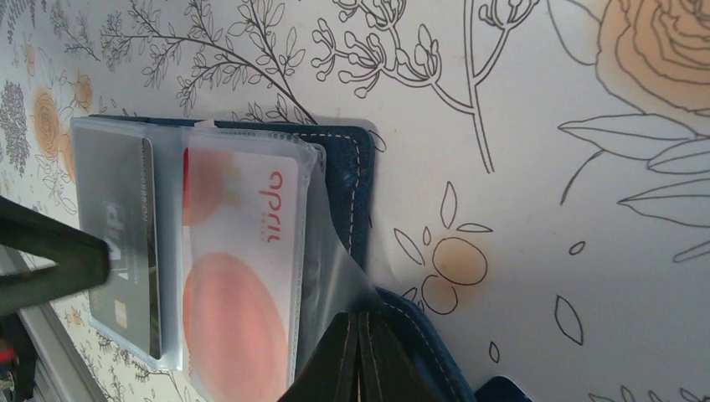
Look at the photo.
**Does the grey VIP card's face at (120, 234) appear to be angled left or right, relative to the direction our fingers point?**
left

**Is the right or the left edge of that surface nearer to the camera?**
the right edge

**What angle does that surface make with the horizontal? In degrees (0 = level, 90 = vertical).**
3°

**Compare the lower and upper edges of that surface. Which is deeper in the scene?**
the lower edge

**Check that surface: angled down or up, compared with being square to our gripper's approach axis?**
up

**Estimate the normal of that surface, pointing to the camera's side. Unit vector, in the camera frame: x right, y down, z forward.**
[-0.52, 0.14, -0.84]

